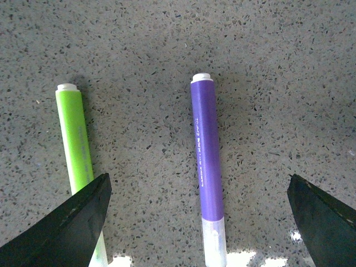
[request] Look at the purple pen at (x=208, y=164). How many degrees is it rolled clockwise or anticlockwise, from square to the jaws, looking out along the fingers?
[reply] anticlockwise by 6°
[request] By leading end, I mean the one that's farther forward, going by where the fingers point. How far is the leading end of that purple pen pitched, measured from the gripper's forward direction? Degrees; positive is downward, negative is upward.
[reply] -60
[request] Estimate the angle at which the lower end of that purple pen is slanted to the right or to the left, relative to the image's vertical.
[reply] to the right by 4°
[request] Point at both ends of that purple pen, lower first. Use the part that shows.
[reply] (x=215, y=266) and (x=202, y=73)
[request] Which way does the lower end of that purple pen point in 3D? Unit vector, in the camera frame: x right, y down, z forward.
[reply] (0.07, 1.00, -0.01)
